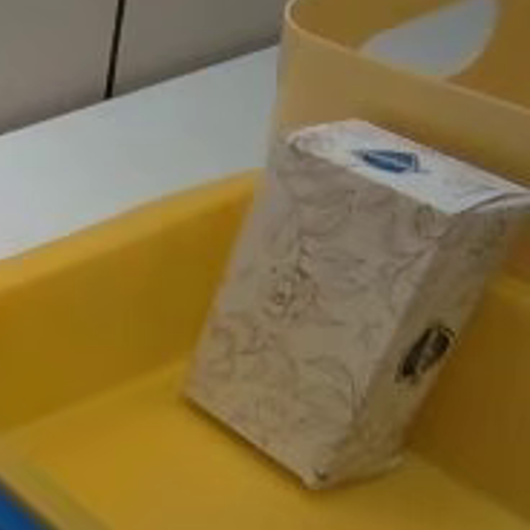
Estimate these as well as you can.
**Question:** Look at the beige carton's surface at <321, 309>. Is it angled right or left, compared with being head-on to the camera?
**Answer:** Left.

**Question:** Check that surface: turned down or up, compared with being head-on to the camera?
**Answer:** Down.

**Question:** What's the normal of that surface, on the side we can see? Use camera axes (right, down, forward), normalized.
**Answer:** x=-0.64, y=0.17, z=-0.75

